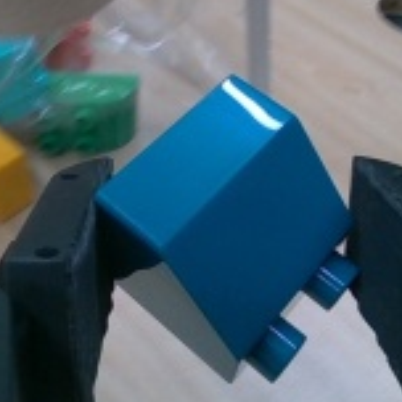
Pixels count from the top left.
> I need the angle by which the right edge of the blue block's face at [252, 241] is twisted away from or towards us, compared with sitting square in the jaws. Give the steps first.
Normal (right, down, forward): x=0.55, y=0.13, z=-0.82
Line between the fingertips: x=1.00, y=0.00, z=0.04
Result: away by 31°
